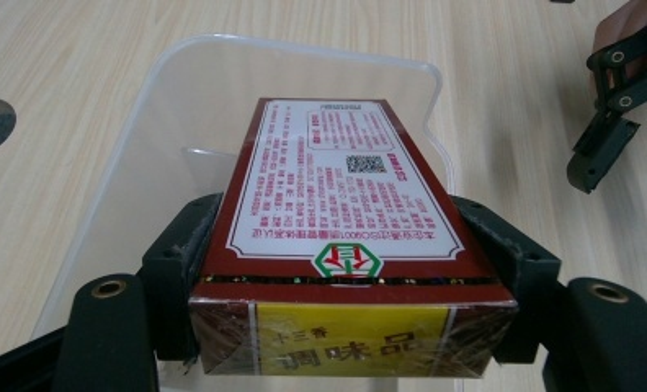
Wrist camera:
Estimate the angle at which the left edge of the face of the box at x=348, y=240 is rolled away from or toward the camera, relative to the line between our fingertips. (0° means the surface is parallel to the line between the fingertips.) 0 degrees
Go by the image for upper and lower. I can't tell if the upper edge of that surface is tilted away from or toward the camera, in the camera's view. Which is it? Away from the camera
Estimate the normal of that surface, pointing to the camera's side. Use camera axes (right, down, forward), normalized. (0.05, -0.81, -0.59)
